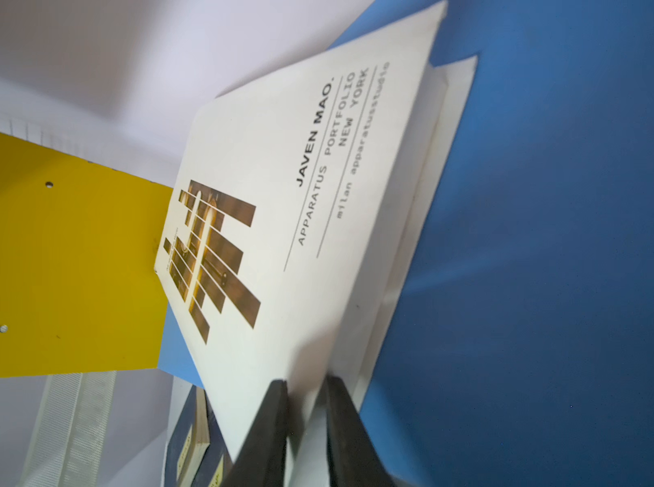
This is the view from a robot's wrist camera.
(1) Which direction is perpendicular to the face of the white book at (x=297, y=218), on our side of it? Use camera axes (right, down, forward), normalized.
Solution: (-0.71, -0.21, -0.67)
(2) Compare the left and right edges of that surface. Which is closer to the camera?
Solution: right
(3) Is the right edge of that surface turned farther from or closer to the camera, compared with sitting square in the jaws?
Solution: closer
